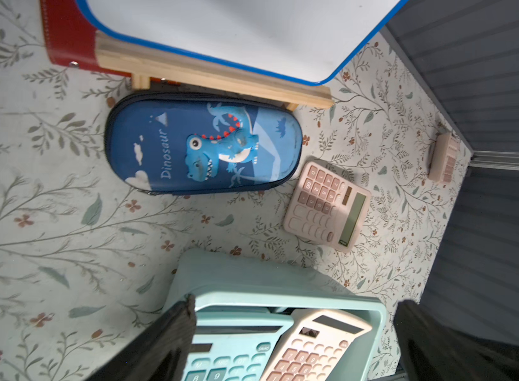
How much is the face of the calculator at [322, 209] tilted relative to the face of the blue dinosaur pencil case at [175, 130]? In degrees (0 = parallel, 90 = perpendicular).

5 deg

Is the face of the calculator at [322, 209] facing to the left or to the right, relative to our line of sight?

Right

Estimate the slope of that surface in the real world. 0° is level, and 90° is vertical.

8 deg

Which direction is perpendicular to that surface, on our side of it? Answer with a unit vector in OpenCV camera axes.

[0.25, 0.14, -0.96]

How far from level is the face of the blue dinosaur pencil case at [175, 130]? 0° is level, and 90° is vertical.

8 deg

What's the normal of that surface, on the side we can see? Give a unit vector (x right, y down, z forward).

[0.31, 0.08, -0.95]

